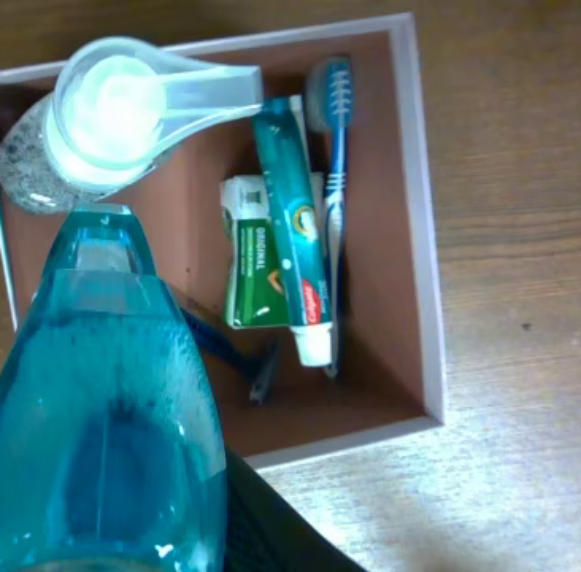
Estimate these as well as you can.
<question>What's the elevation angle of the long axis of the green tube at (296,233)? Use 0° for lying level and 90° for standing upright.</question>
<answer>6°</answer>
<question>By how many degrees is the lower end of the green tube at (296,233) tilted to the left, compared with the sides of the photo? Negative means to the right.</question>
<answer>-10</answer>
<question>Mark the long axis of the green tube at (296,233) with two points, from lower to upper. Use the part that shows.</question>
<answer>(319,366) and (271,99)</answer>
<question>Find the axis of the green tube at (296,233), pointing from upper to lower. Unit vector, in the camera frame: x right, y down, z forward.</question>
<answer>x=0.16, y=0.98, z=0.06</answer>
